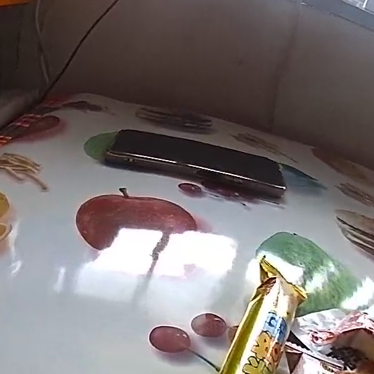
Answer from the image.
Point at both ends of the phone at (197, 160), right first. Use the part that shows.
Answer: (288, 184) and (105, 144)
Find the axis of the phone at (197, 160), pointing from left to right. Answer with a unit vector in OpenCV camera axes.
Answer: (0.98, 0.22, 0.01)
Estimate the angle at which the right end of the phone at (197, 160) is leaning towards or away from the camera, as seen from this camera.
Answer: away by 1 deg
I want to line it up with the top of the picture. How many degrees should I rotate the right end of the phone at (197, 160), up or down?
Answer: turn it up by 12 deg
